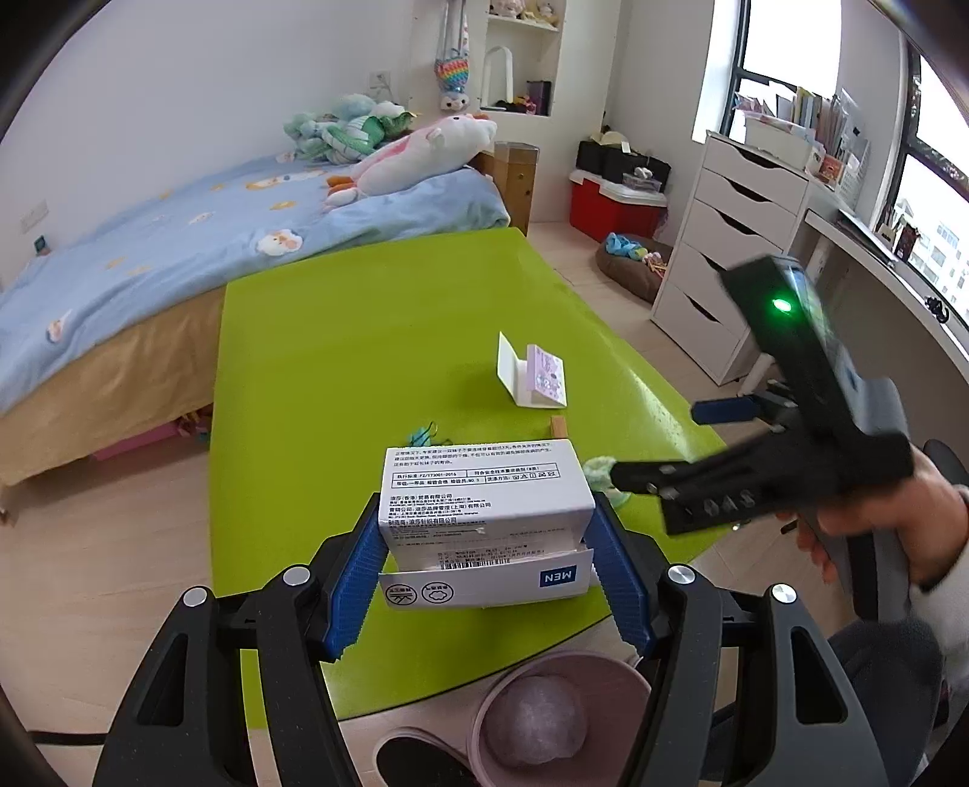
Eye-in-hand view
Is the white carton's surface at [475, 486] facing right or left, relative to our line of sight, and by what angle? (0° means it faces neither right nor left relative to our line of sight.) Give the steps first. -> Normal (right, down, forward): (0.02, -0.79, -0.61)
Result: 0°
